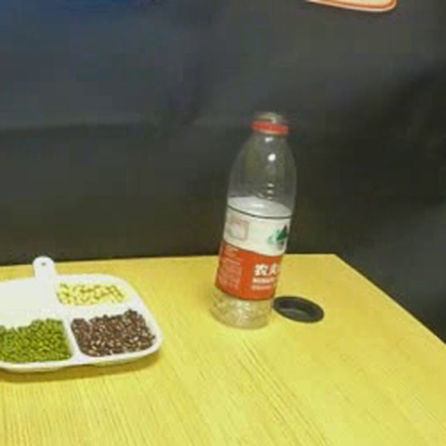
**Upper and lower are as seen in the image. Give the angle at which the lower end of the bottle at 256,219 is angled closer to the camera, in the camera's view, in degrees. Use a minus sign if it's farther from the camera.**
-7

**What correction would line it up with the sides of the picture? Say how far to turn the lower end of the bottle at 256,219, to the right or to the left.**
turn it to the right by 9 degrees

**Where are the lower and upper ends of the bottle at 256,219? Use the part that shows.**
236,326 and 270,112

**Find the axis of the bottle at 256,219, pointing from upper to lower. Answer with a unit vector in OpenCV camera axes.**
[-0.15, 0.98, 0.14]

